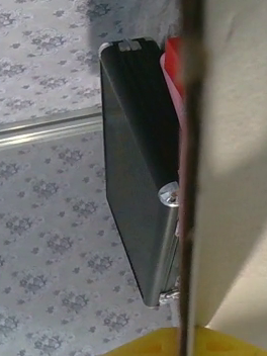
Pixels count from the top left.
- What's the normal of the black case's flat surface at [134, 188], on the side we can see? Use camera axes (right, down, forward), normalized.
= [-0.95, 0.24, -0.21]
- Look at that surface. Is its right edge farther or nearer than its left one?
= nearer
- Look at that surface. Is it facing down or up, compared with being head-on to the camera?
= down
